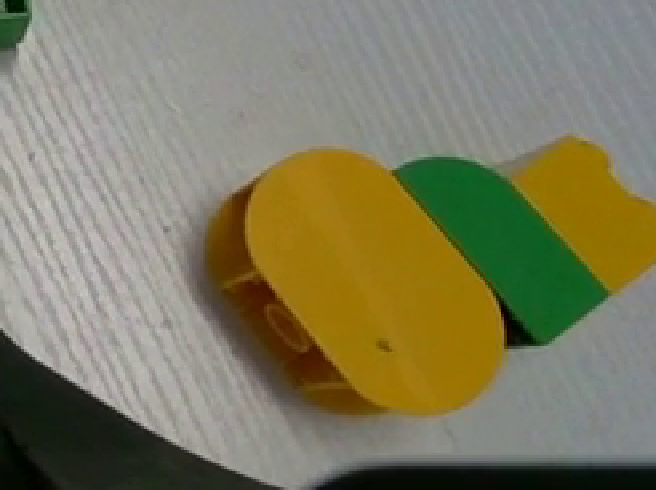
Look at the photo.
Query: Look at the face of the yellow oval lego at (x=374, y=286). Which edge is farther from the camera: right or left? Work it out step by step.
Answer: Normal (right, down, forward): (0.36, -0.17, -0.92)
Result: Right.
